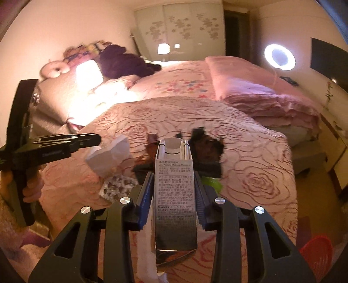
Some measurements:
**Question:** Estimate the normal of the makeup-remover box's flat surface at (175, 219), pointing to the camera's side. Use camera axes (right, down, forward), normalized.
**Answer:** (0.01, -0.56, -0.83)

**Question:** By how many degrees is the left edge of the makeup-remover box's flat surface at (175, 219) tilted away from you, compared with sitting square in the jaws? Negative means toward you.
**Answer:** 0

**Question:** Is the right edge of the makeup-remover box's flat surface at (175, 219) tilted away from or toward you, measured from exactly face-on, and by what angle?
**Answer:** away from me by 1 degree

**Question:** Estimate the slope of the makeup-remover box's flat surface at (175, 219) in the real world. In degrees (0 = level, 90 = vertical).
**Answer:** 14 degrees

